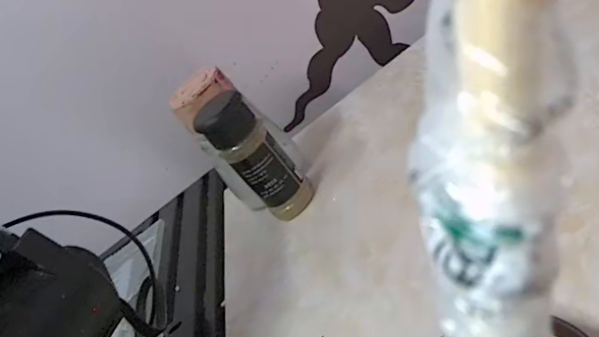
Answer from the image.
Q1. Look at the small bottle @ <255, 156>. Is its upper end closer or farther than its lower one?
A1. Closer.

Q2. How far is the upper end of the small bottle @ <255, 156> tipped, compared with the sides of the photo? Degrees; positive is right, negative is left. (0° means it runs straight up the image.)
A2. -39

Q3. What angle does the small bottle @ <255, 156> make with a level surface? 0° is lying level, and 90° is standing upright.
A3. 87 degrees.

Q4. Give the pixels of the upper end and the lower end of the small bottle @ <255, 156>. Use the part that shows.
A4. <209, 100> and <300, 212>

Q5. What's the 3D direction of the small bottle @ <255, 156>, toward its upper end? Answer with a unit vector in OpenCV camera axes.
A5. [-0.57, -0.69, -0.44]

